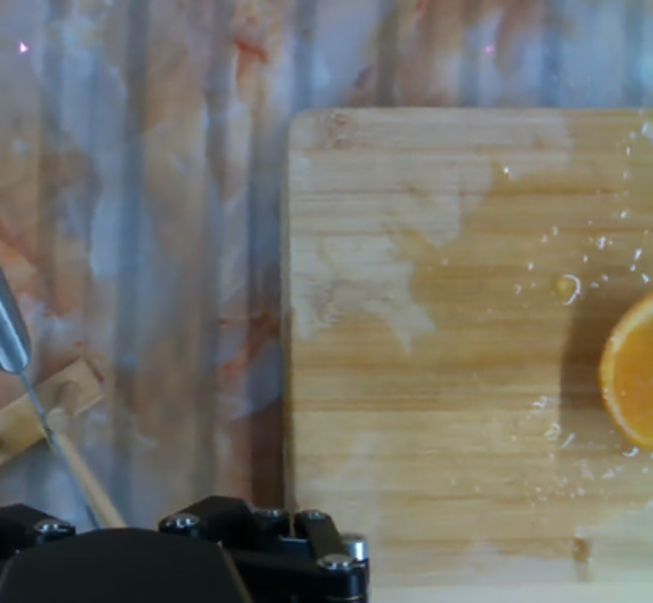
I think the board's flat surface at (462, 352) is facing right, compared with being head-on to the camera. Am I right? Yes.
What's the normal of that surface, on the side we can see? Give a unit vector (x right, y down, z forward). [0.27, -0.01, -0.96]
